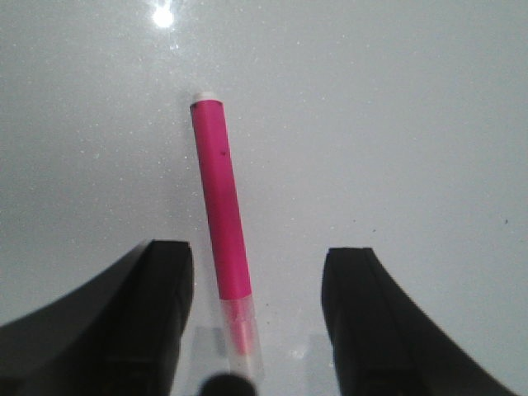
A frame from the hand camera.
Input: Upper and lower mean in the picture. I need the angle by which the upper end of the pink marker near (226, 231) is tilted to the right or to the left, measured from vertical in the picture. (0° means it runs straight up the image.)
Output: 9 deg left.
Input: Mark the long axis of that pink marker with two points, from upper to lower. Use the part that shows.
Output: (203, 93) and (249, 381)
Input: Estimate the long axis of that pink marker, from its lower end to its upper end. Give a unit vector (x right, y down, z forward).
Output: [-0.16, -0.99, -0.02]
